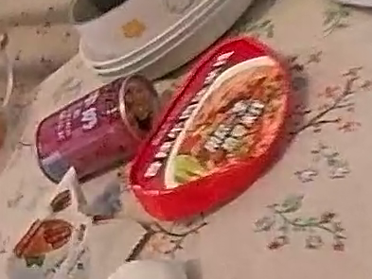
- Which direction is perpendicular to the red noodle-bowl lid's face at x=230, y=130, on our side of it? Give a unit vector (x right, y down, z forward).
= (-0.27, -0.55, -0.79)
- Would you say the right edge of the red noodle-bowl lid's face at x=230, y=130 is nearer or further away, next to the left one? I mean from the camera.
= nearer
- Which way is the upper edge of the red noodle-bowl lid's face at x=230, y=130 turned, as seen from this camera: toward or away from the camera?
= away
